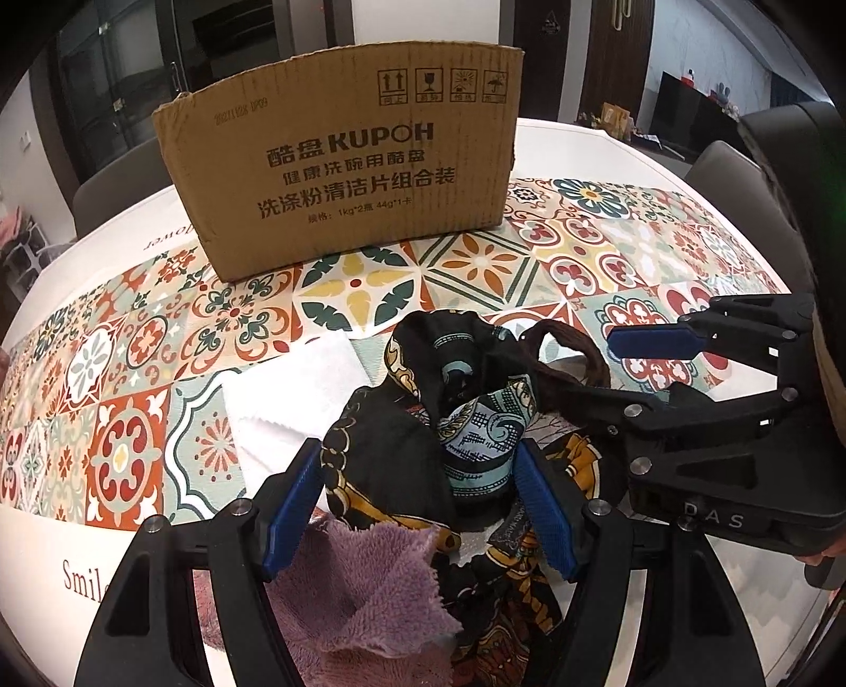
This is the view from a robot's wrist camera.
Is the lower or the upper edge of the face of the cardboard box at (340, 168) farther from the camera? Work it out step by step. Normal (right, down, forward): (0.26, 0.78, -0.57)
Result: The lower edge.
